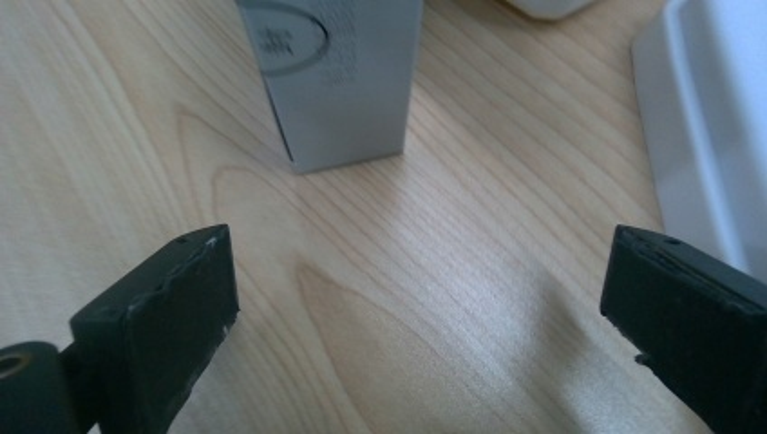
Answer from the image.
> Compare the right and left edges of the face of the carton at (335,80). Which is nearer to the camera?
left
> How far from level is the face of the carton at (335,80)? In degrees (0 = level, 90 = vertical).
89°
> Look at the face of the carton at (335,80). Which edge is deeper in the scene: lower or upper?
lower
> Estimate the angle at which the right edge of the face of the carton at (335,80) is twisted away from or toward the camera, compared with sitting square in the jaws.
away by 16°
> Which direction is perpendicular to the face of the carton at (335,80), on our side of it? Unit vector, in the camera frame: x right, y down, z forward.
x=0.27, y=0.88, z=-0.39
